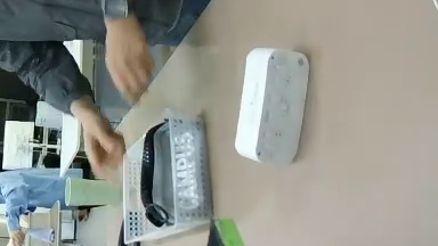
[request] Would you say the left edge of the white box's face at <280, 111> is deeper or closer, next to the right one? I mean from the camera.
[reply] closer
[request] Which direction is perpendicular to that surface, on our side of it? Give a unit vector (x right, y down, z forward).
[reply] [0.52, 0.16, -0.84]
